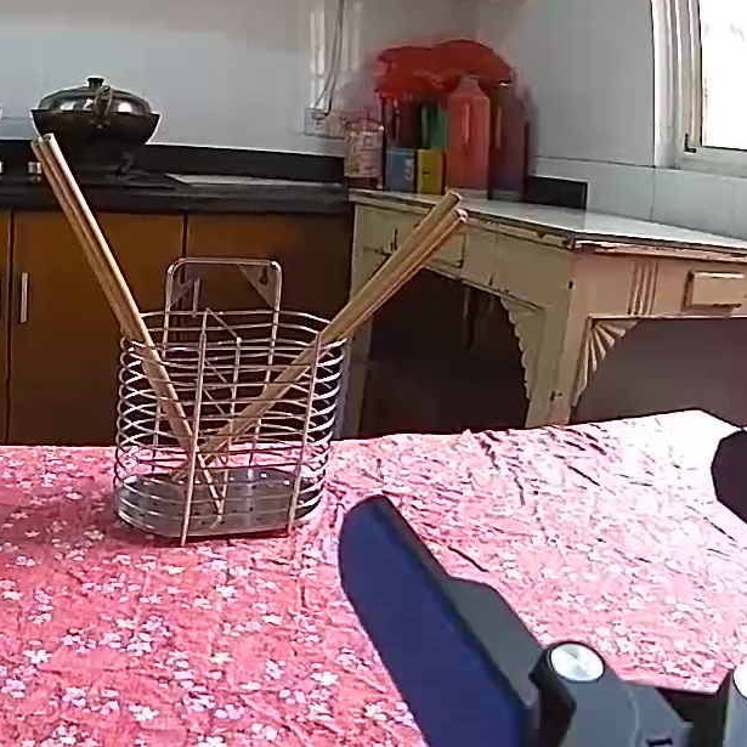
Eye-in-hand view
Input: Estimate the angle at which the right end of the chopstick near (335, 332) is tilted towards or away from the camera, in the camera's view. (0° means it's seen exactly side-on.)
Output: 11 degrees towards.
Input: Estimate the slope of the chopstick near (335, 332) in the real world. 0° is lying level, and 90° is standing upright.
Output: 52 degrees.
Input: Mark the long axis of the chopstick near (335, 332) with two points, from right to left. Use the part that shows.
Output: (462, 199) and (201, 458)
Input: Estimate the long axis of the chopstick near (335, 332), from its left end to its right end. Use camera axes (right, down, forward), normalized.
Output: x=0.73, y=-0.66, z=-0.18
